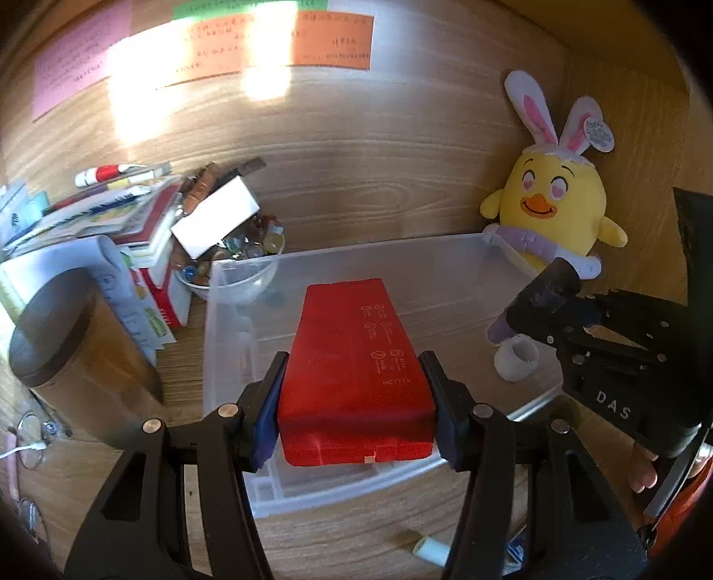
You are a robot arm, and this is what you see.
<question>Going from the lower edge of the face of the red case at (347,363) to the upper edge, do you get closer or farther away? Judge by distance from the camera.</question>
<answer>farther away</answer>
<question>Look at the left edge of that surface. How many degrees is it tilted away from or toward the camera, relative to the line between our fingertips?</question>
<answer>away by 2 degrees</answer>
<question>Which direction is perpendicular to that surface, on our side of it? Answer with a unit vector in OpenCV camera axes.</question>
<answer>(-0.02, -0.91, -0.40)</answer>
